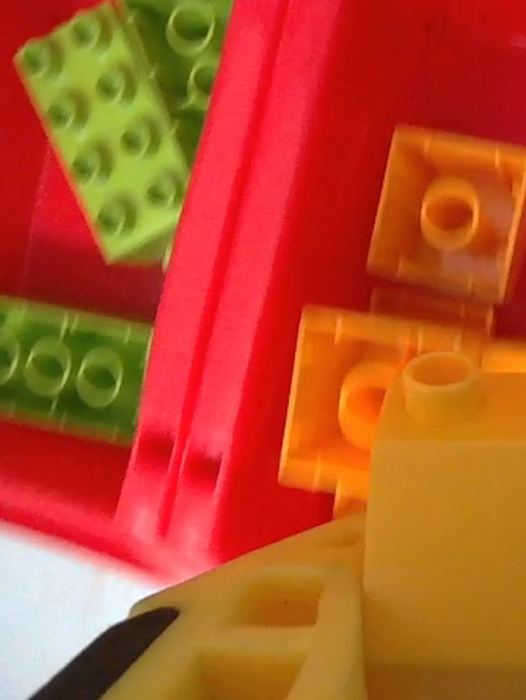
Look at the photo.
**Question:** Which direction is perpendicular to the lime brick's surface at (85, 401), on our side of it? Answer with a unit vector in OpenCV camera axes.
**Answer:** [-0.44, 0.10, -0.89]

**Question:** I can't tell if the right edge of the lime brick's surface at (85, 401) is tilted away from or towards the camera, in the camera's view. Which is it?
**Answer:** Towards

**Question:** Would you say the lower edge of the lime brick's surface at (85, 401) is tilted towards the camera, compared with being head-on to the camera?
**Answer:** No

